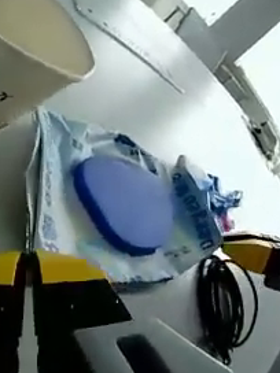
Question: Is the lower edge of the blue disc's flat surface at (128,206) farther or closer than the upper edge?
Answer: closer

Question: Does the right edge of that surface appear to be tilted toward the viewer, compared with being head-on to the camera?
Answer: nope

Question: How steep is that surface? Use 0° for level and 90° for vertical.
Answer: 5°

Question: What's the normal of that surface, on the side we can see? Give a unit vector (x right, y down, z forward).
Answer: [0.75, -0.37, -0.54]

